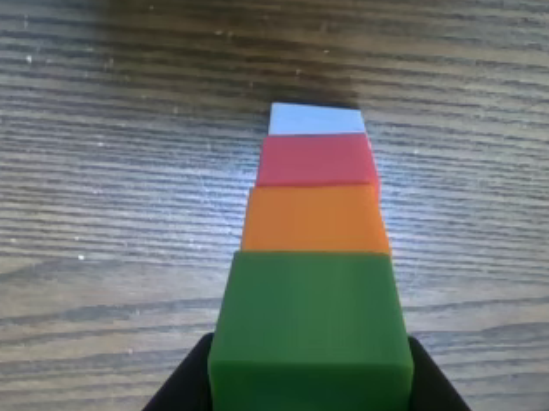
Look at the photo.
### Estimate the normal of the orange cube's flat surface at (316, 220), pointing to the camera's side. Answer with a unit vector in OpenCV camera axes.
[-0.03, -0.83, -0.56]

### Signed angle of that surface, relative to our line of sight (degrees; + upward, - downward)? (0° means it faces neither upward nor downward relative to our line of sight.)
55

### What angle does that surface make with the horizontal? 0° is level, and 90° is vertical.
83 degrees

